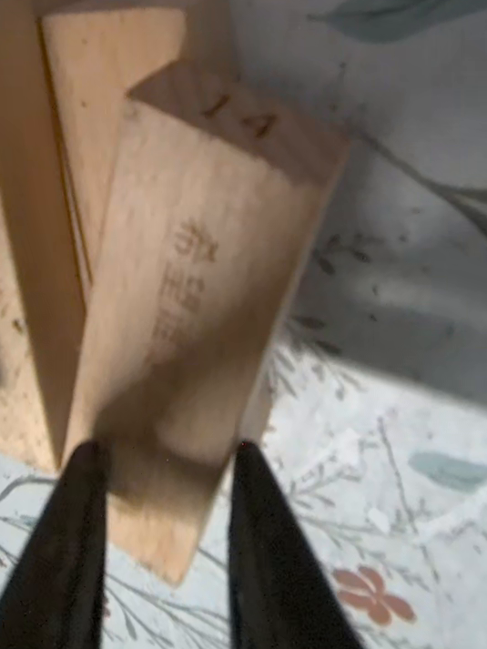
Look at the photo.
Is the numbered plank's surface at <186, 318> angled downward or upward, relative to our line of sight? Downward
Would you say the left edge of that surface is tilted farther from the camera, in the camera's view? Yes
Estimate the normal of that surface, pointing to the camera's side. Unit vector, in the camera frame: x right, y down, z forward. [-0.38, 0.57, -0.73]
